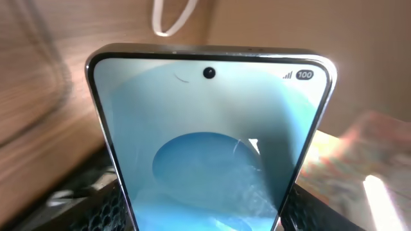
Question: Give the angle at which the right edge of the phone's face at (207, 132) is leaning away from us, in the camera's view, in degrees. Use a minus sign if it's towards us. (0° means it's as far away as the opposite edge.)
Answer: 0

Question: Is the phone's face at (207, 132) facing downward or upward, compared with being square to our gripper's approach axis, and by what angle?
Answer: 2° downward

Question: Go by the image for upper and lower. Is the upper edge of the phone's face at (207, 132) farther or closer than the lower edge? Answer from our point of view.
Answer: closer

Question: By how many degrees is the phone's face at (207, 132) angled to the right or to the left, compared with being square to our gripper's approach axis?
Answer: 1° to the left

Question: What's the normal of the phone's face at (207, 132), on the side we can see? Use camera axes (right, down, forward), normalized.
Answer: [-0.01, 0.47, -0.88]

